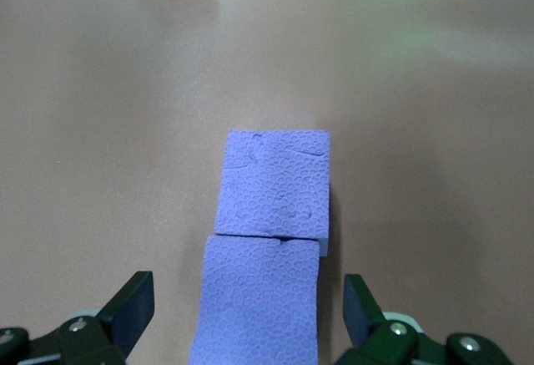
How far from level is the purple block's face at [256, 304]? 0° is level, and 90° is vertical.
7°.
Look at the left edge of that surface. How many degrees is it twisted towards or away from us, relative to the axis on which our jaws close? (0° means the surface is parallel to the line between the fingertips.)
Away by 2°.
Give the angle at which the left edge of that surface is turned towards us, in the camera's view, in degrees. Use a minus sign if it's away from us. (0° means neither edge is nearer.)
-5
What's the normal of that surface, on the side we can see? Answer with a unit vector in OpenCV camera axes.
[-0.05, -0.42, -0.90]
